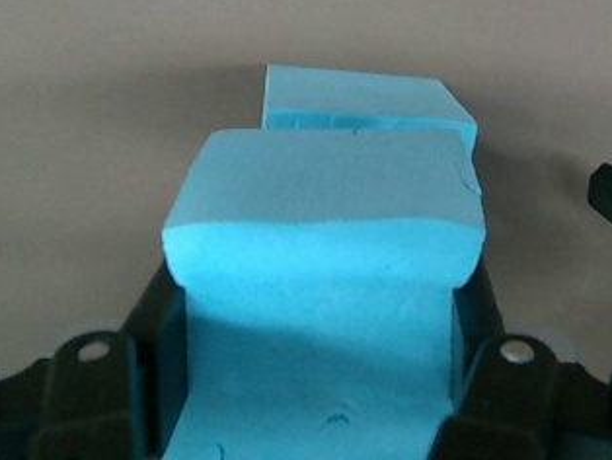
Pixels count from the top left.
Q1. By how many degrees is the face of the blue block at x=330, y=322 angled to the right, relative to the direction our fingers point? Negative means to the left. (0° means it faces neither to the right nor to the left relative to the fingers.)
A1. 1

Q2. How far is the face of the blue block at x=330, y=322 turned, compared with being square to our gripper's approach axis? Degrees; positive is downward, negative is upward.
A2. -2

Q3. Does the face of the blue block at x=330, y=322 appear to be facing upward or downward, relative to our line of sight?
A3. Down.

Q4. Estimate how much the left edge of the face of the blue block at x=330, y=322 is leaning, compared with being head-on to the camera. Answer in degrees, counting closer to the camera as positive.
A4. -2

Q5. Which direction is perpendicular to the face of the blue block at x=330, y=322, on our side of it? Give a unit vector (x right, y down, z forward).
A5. [-0.07, 0.34, -0.94]

